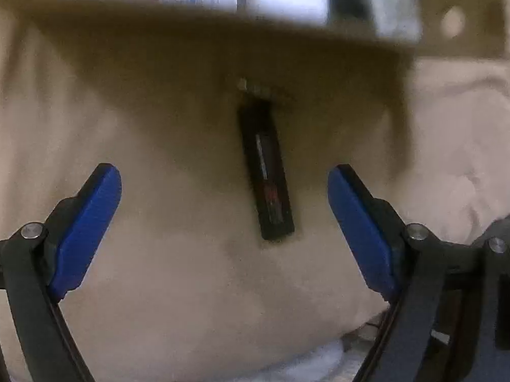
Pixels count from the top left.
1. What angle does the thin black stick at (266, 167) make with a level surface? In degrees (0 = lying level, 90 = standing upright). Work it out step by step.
Ends: upper (252, 93); lower (279, 241)
Axis, lower to upper (right, down, forward): [-0.18, -0.98, -0.11]
Up: [0.28, 0.16, -0.95]
Result: 6°.
